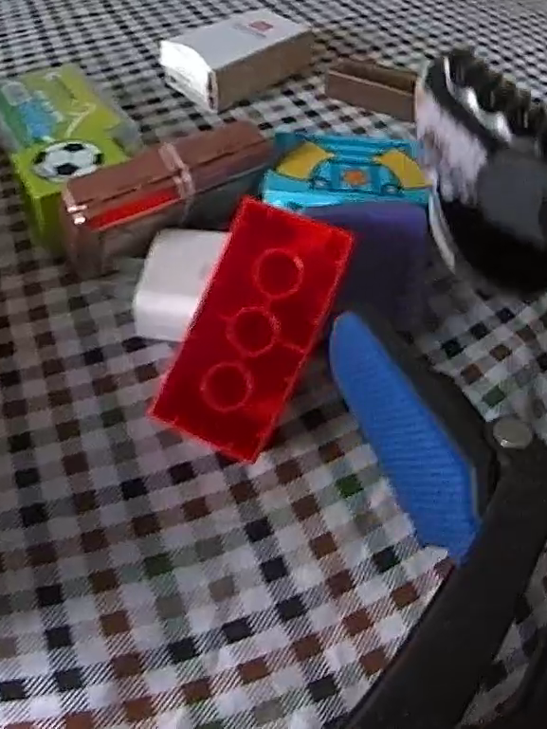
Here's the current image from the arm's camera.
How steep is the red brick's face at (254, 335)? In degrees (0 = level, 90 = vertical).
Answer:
42 degrees
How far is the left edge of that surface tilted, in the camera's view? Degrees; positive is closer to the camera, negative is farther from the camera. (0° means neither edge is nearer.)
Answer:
-2
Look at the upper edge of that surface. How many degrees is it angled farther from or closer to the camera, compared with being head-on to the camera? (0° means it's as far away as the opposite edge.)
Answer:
4 degrees closer to the camera
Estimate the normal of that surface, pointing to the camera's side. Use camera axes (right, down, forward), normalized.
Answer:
x=0.00, y=0.12, z=-0.99
